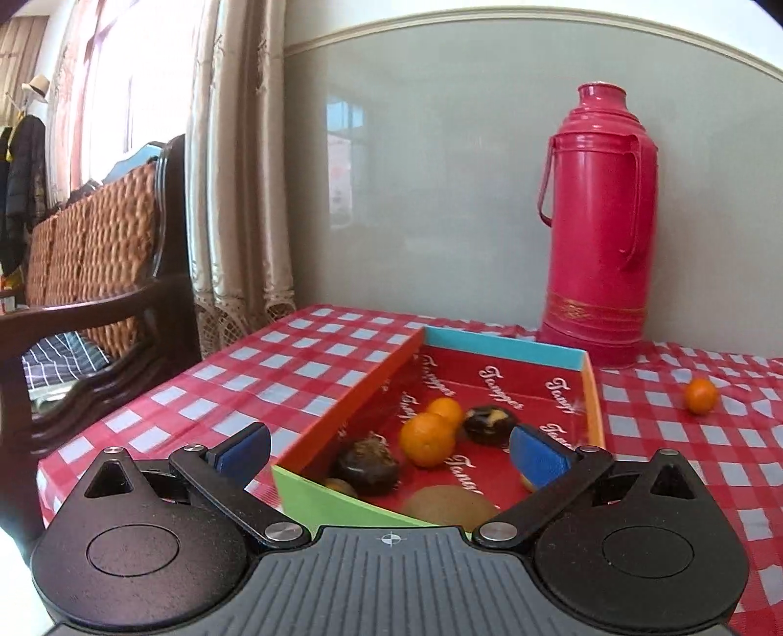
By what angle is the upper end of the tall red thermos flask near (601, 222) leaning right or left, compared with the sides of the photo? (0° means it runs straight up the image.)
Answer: 2° right
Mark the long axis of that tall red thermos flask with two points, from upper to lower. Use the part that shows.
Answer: (595, 82) and (586, 364)
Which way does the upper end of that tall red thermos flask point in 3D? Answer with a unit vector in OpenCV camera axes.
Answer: x=-0.03, y=-0.95, z=-0.30
